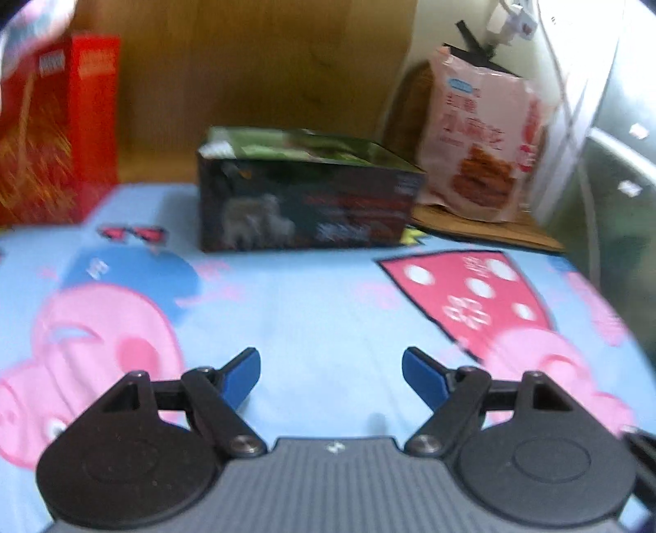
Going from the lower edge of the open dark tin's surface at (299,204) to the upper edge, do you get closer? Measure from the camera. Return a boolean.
True
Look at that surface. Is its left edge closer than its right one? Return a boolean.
True
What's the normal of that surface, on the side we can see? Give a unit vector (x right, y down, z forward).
x=0.32, y=0.58, z=-0.75
